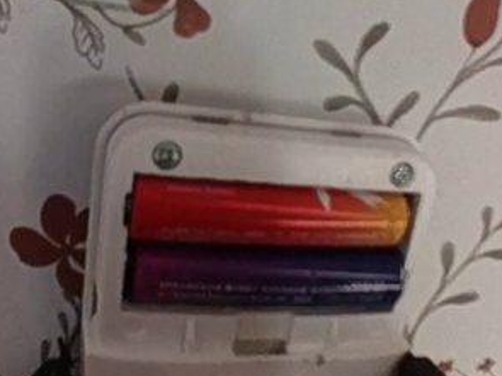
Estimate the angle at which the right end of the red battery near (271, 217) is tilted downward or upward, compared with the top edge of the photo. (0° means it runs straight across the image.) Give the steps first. Ends: right (412, 221); left (130, 208)
Result: 3 degrees downward
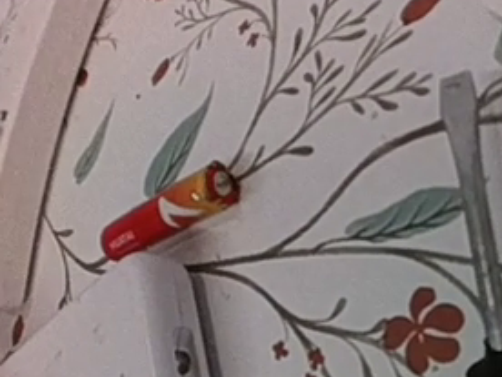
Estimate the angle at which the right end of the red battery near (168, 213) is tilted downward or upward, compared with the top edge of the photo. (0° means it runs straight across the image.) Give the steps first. Ends: right (236, 178); left (102, 252)
Result: 29 degrees upward
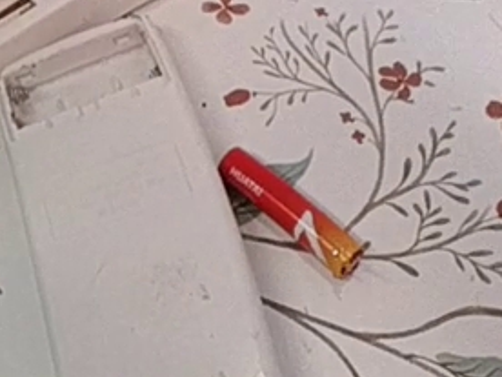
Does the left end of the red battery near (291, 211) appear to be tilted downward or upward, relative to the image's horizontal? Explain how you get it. Ends: left (223, 158); right (356, 267)
Result: Upward
